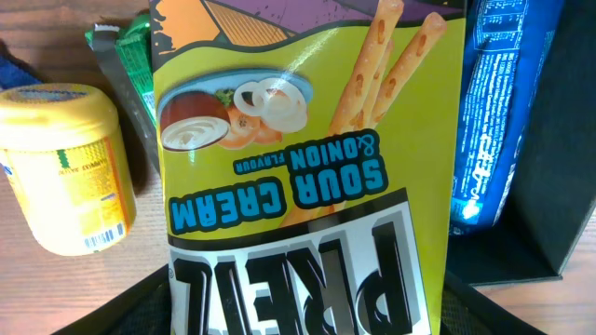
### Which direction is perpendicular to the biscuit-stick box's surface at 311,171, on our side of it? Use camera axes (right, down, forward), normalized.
[-0.06, 0.04, -1.00]

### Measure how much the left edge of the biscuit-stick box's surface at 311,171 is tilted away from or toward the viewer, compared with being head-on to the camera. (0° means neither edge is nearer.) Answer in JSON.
{"direction": "away", "degrees": 1}

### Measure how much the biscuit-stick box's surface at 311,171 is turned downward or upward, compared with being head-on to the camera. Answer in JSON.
{"direction": "down", "degrees": 3}

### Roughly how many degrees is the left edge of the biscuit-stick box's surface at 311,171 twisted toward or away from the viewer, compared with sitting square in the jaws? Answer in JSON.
{"direction": "away", "degrees": 3}

